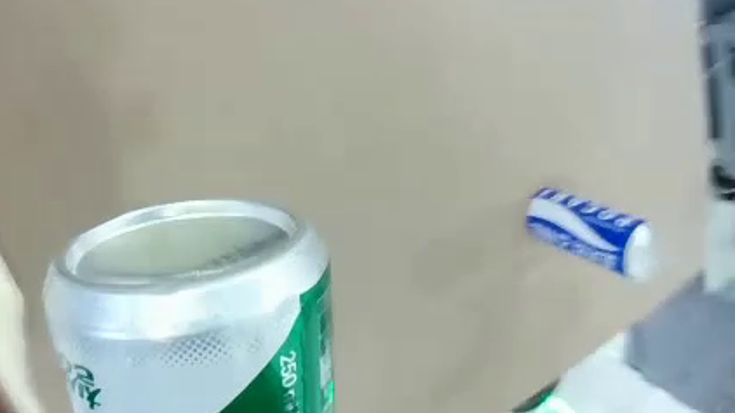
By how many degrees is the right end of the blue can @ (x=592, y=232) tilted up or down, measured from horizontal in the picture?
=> down by 22°
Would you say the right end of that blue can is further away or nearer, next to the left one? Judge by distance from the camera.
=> nearer
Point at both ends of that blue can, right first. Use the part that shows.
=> (x=655, y=258) and (x=528, y=207)
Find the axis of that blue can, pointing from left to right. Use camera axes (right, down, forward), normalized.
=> (0.53, 0.24, -0.82)
